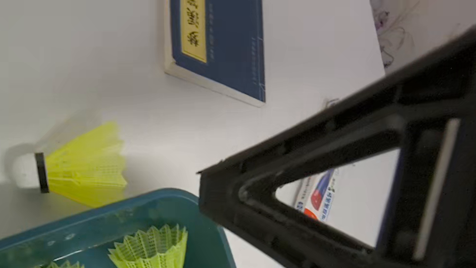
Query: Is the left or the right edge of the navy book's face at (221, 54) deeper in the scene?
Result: right
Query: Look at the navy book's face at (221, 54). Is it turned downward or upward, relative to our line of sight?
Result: up
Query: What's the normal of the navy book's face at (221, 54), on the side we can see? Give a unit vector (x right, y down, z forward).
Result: x=0.70, y=-0.36, z=-0.62
